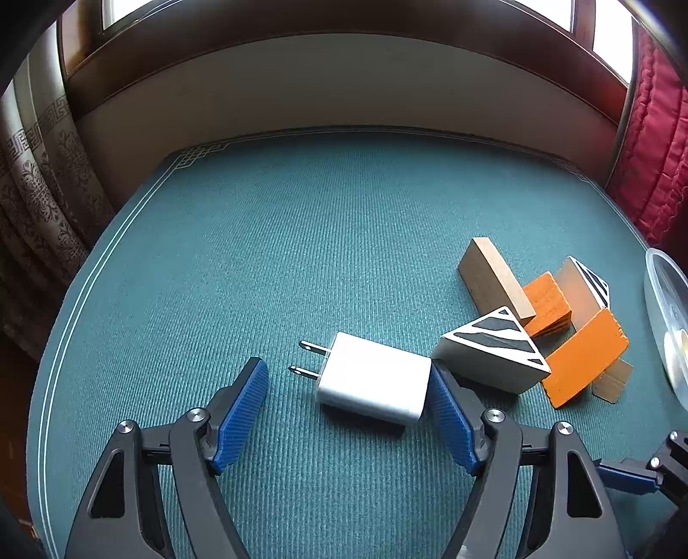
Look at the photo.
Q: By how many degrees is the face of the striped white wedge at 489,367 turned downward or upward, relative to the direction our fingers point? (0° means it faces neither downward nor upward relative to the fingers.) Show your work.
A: Normal (right, down, forward): (-0.40, 0.64, -0.65)
Fingers: (-0.01, -0.22, 0.98)
Result: 32 degrees down
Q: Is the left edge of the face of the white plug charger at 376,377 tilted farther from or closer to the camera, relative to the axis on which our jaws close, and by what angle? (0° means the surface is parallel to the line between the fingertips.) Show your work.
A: Normal (right, down, forward): (0.07, -0.62, -0.78)
Line between the fingertips: (1.00, 0.01, 0.01)
Result: 3 degrees closer
